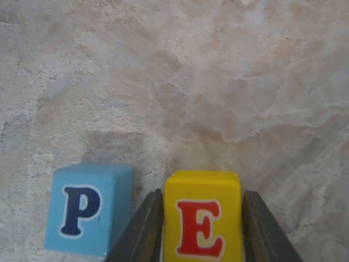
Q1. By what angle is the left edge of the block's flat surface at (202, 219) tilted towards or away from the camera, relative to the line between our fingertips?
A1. 5 deg away from the camera

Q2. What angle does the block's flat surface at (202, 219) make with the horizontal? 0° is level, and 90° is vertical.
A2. 3 deg

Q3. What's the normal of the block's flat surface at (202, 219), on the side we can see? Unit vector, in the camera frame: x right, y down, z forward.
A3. [-0.21, 0.05, -0.98]

